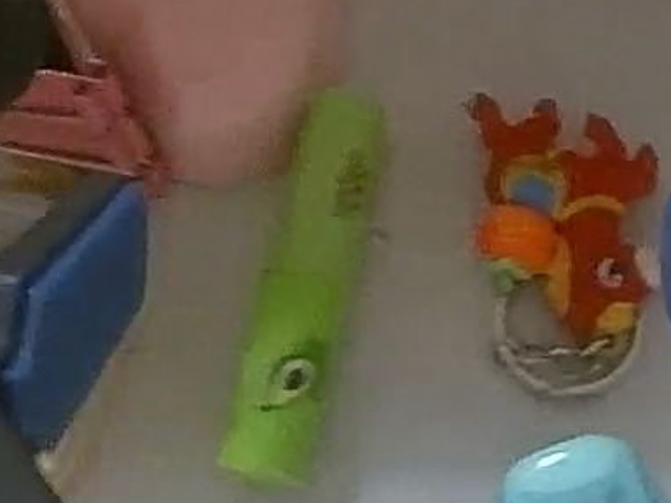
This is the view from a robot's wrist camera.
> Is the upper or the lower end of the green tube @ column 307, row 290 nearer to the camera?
Lower.
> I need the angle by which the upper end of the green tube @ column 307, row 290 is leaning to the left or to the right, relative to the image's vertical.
13 deg right.
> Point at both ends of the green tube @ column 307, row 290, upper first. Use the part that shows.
column 352, row 90 and column 263, row 489
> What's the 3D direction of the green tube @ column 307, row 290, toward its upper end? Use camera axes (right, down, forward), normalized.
x=0.20, y=-0.93, z=0.31
